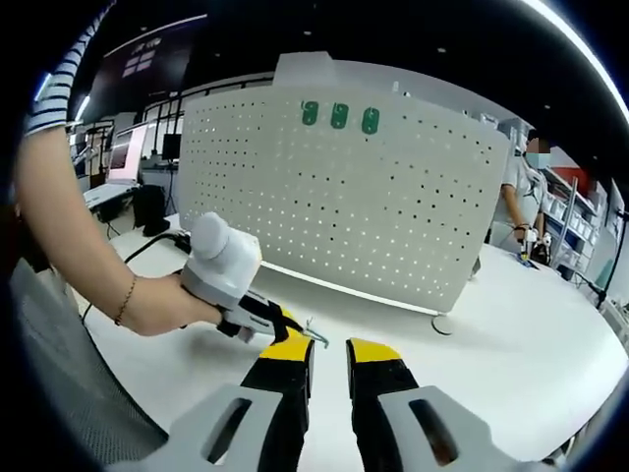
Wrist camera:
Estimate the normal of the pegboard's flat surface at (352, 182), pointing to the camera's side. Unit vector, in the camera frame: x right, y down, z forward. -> x=-0.34, y=0.31, z=-0.89
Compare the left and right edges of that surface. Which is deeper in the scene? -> Left.
